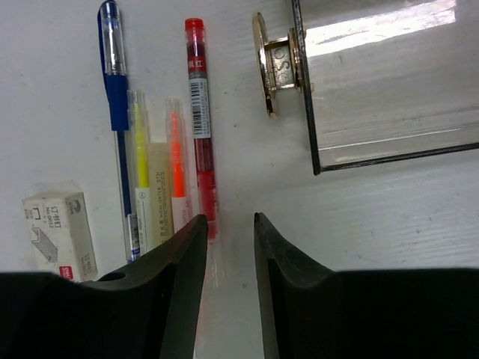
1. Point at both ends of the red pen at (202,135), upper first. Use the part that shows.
(192,18) and (211,240)
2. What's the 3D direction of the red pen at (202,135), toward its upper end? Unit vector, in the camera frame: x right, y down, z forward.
(-0.07, -0.98, -0.18)
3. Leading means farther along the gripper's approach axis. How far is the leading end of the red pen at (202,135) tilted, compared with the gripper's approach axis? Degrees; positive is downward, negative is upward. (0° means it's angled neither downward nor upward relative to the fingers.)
-51
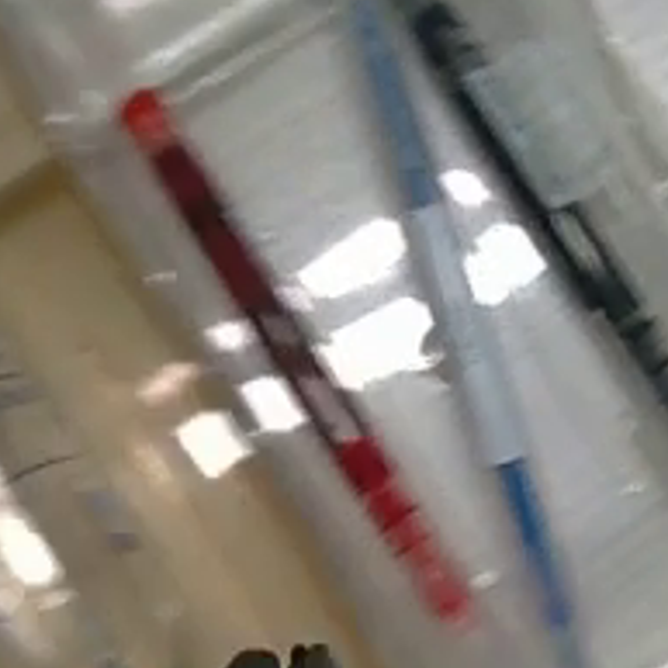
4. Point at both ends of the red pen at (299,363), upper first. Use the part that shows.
(128,96) and (463,620)
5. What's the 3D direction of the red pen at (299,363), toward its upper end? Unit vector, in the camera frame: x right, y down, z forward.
(-0.53, -0.82, 0.21)
